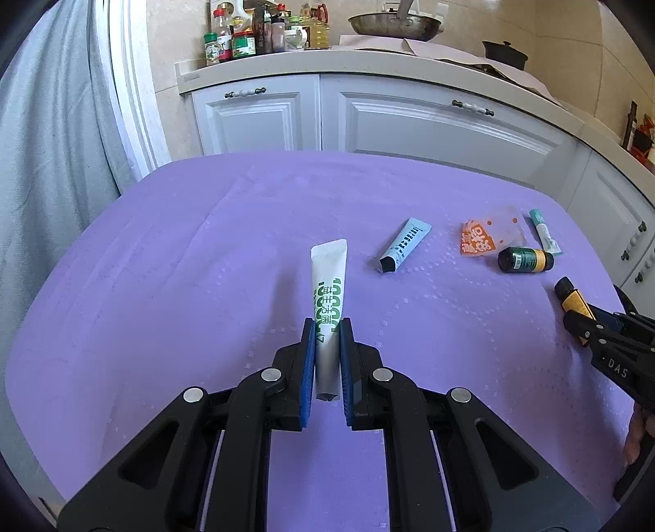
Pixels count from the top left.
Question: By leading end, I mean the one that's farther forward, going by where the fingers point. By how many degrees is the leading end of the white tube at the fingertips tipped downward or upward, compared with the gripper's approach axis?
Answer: Up by 36 deg

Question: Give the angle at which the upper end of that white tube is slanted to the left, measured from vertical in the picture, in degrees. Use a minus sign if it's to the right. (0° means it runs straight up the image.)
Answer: -1

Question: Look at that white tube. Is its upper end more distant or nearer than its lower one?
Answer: More distant

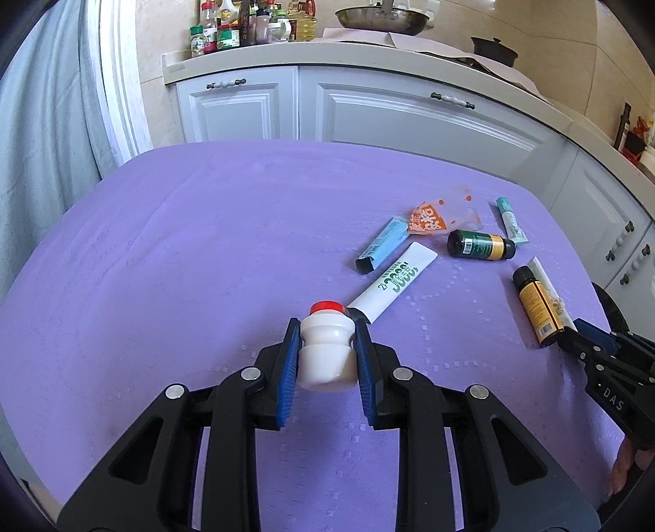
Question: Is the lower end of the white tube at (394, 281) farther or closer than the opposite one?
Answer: Closer

